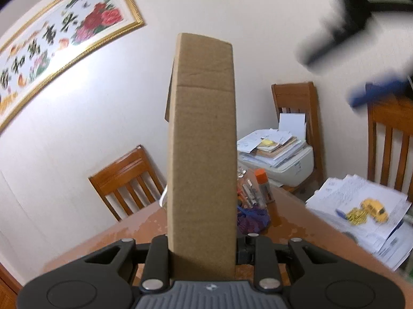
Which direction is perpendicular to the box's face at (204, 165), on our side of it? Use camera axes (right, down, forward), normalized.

[0.18, -0.11, -0.98]

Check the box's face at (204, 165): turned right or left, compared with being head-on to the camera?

right

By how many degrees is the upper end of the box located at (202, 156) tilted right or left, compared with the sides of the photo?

1 deg left

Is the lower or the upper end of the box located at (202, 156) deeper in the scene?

the upper end

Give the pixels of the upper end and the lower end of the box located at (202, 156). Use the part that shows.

(202, 32) and (205, 281)

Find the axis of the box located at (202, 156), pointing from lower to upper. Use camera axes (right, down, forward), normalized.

[-0.02, -0.99, 0.11]

